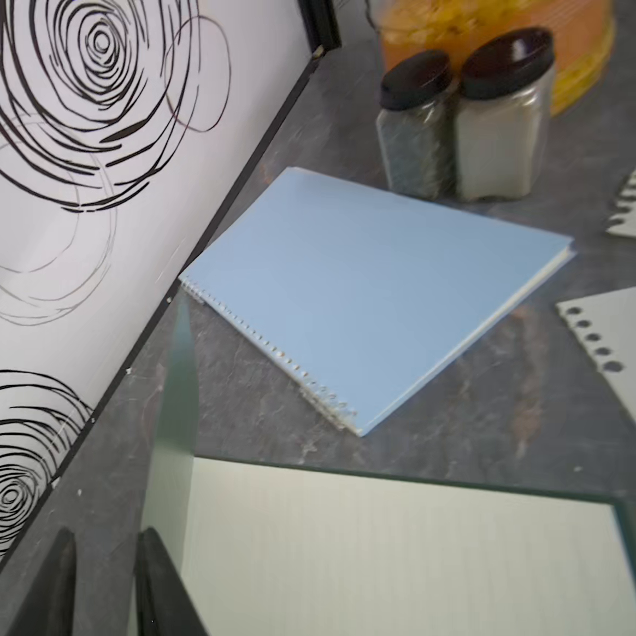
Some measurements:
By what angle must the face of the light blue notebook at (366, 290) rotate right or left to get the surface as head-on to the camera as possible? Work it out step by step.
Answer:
Normal (right, down, forward): x=-0.21, y=-0.53, z=-0.82
Result: Turn it right by 10 degrees
